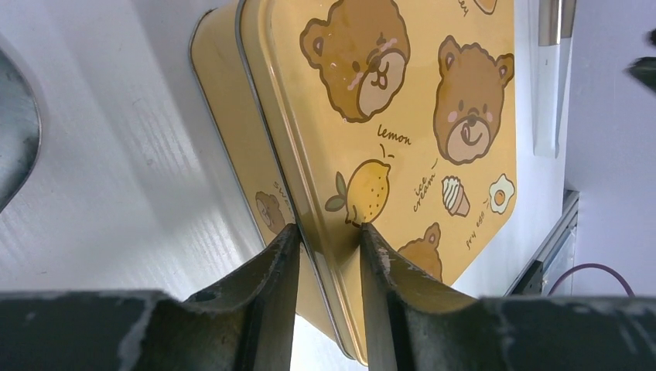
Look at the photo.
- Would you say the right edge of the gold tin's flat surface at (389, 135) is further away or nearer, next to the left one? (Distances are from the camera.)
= Further away.
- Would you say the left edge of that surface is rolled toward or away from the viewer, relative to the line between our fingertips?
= Toward the viewer.
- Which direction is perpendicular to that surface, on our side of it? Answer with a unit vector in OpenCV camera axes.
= (0.62, 0.14, -0.77)
